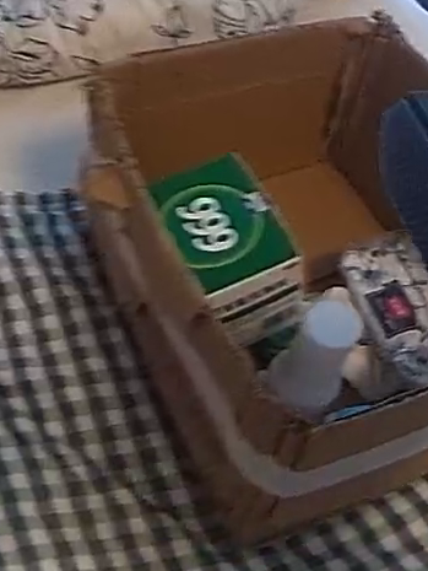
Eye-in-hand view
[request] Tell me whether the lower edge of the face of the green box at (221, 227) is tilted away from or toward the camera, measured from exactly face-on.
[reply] toward
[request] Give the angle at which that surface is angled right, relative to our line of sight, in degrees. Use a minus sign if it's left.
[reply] -5
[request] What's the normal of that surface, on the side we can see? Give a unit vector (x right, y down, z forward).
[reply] x=-0.08, y=-0.51, z=-0.85
